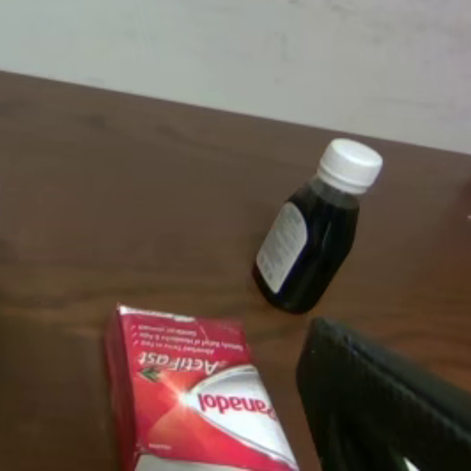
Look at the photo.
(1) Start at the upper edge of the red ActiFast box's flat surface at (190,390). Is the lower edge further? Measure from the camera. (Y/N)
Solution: N
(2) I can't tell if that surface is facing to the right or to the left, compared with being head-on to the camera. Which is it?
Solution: Right.
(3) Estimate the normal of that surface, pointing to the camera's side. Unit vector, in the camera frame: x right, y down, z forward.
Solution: [0.34, -0.76, -0.55]
